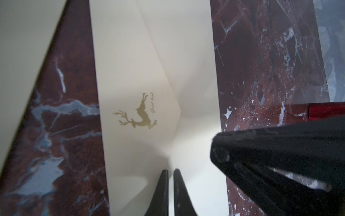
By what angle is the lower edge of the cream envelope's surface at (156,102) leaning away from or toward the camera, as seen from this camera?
Toward by 5 degrees

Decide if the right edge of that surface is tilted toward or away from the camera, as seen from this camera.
Away

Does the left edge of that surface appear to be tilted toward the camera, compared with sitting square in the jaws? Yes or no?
Yes

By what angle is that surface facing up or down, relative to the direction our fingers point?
Up by 30 degrees

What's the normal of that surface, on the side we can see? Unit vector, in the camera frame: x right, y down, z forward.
(0.47, -0.04, -0.88)

